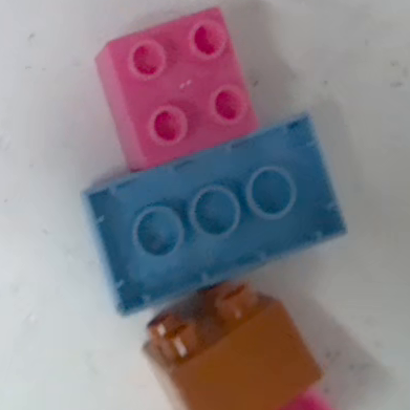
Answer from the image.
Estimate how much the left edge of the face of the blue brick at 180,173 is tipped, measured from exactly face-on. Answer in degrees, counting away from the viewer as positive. -13
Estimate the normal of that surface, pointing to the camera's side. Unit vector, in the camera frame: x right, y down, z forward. [0.26, -0.05, -0.96]
